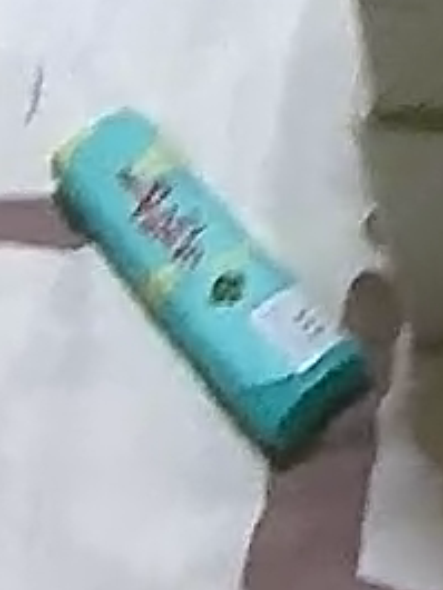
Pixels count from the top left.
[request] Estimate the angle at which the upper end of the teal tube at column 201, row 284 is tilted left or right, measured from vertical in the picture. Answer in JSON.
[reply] {"direction": "left", "degrees": 40}
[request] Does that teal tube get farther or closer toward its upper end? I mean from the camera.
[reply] farther
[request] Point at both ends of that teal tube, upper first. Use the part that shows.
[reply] column 78, row 127 and column 334, row 433
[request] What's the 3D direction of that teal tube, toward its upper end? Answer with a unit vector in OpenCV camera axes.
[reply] x=-0.53, y=-0.56, z=0.64
